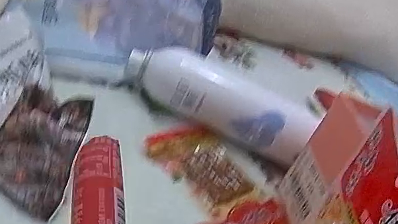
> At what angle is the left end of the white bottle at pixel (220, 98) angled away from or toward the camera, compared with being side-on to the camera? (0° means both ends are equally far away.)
5 degrees toward the camera
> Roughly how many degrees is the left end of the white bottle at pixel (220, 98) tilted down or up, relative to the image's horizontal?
27 degrees up
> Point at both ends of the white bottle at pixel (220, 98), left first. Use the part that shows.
(130, 56) and (307, 145)
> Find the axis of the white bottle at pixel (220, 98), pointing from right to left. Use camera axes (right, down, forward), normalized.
[-0.90, -0.44, -0.05]
